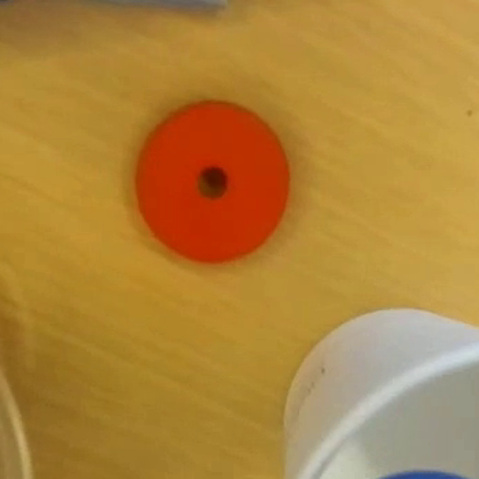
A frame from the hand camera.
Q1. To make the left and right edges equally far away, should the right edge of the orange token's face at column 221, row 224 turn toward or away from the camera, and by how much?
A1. turn it 2° toward the camera

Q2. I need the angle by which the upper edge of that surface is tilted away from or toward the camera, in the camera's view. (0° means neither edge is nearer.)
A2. 5° toward

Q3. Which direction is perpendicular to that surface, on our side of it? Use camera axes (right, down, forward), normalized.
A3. x=0.05, y=0.10, z=-0.99

